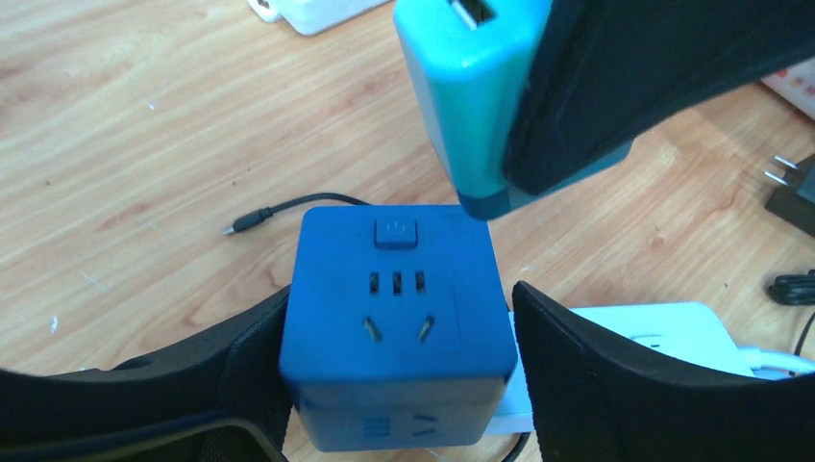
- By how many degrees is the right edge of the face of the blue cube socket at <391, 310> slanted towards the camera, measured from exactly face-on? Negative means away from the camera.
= -1
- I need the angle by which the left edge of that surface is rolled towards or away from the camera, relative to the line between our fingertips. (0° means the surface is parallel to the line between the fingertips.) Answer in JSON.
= {"direction": "towards", "degrees": 3}
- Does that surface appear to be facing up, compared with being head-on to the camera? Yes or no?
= Yes.
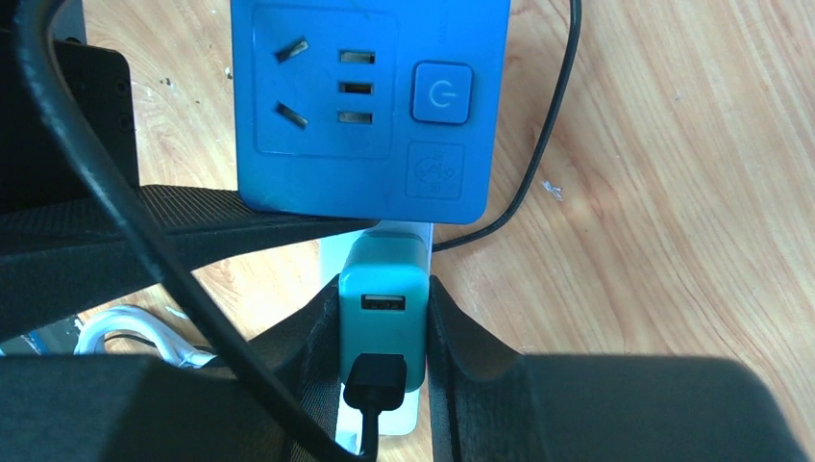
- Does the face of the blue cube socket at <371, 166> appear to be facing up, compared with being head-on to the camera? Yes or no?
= No.
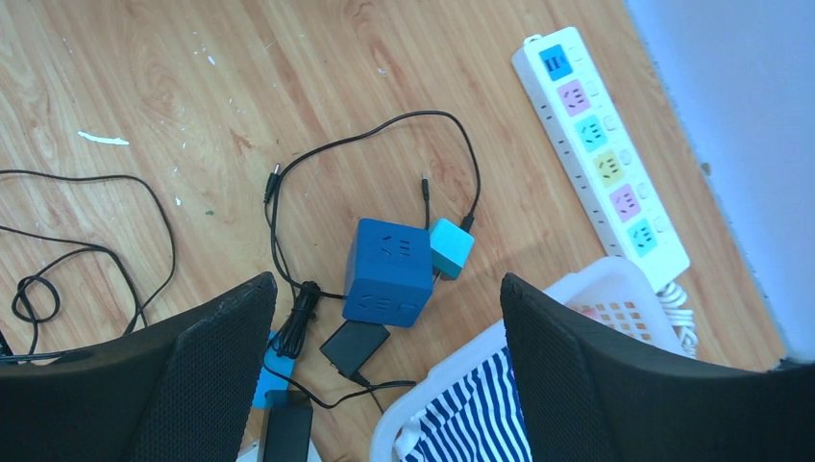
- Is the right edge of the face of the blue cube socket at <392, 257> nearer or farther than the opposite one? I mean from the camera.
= Farther.
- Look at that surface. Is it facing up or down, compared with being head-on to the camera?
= Up.
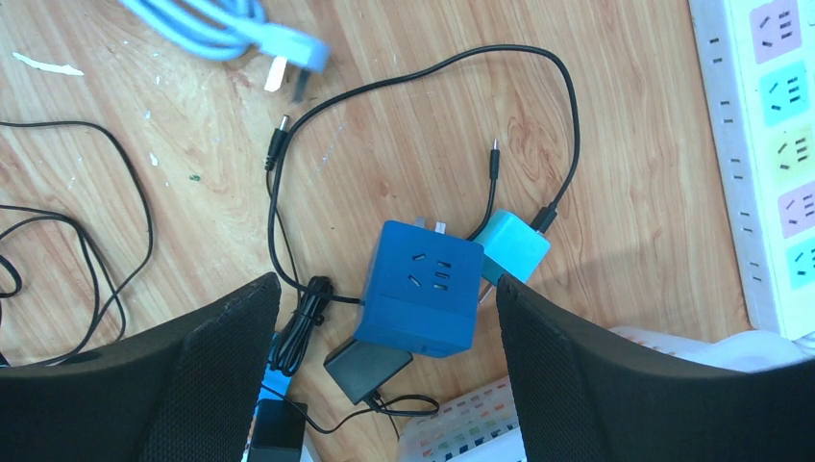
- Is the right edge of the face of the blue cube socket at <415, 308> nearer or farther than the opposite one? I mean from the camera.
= Farther.
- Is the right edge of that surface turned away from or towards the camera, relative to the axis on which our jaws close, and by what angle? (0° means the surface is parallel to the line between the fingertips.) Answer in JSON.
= {"direction": "away", "degrees": 13}
